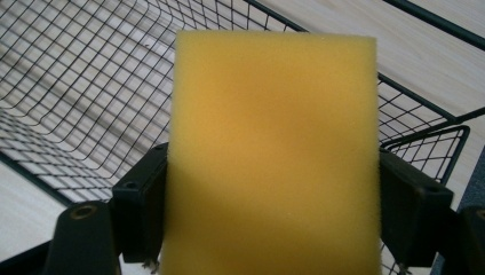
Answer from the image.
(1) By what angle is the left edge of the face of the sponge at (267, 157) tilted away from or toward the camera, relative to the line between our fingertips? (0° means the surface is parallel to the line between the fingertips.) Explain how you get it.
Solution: Normal (right, down, forward): (0.01, -0.04, -1.00)
Line between the fingertips: (1.00, 0.01, 0.01)
Result: 0°.
